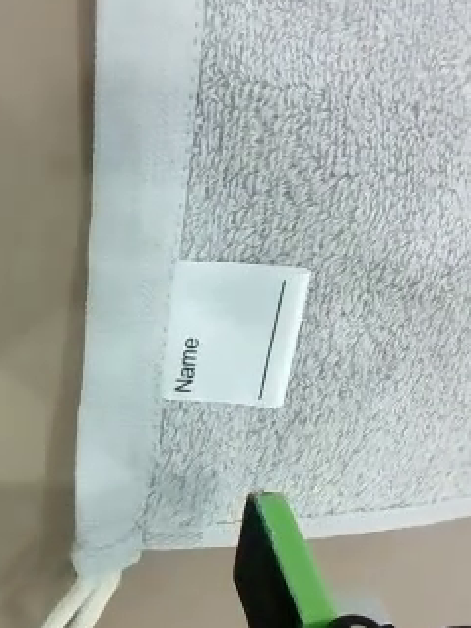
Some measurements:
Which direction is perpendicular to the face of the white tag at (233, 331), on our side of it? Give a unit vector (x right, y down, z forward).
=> [0.31, 0.40, -0.86]
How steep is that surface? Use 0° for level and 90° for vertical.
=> 1°.
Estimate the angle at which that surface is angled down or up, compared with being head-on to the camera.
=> Down by 27°.
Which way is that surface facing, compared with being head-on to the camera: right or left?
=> Right.
